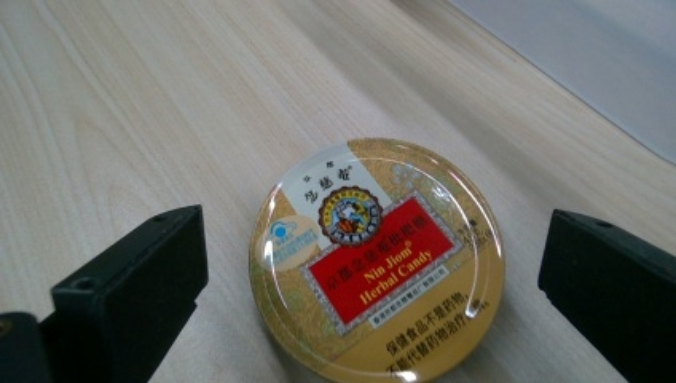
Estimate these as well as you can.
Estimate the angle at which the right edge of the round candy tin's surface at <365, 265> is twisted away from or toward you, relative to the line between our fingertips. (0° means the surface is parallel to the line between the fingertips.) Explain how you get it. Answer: Normal (right, down, forward): x=-0.06, y=-0.38, z=-0.92
Line between the fingertips: x=1.00, y=0.01, z=0.01
Result: 4 degrees toward
